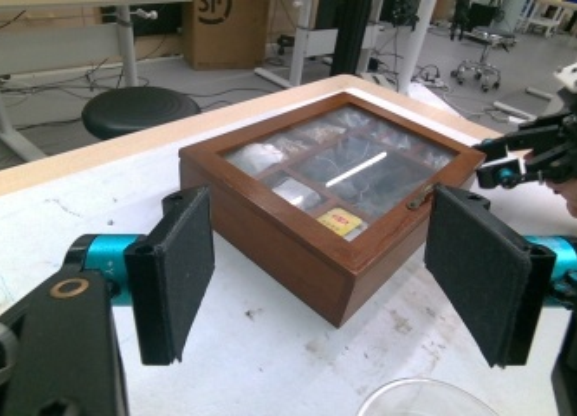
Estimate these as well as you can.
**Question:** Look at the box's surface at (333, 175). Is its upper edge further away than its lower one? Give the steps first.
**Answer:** Normal (right, down, forward): (0.14, -0.78, -0.61)
Result: yep

